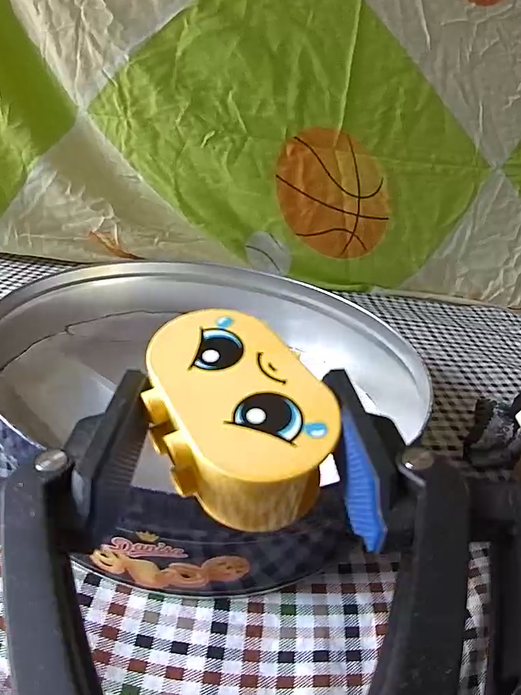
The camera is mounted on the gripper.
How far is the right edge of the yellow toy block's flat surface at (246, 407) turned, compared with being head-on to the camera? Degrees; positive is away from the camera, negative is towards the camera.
2
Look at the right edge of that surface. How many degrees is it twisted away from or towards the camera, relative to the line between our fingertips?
0°
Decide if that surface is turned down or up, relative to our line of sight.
up
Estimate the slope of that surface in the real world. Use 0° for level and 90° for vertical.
18°
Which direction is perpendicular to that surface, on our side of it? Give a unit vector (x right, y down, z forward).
x=0.05, y=-0.71, z=-0.70
